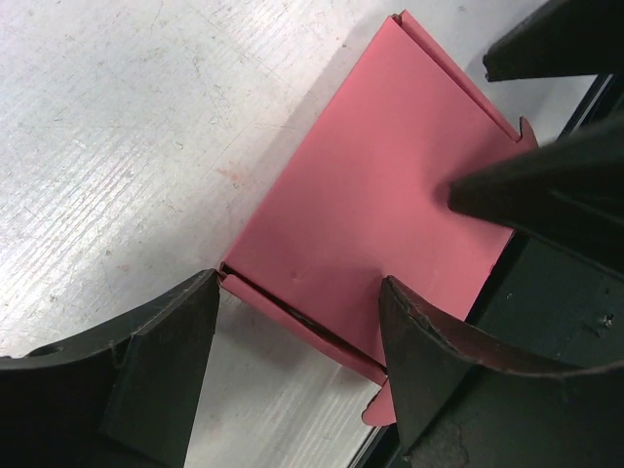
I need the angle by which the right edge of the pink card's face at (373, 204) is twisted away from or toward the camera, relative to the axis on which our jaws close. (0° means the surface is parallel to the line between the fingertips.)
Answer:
16° away from the camera
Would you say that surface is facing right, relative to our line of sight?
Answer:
Yes
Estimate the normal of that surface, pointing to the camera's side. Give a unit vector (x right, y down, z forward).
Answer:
[0.27, 0.00, -0.96]
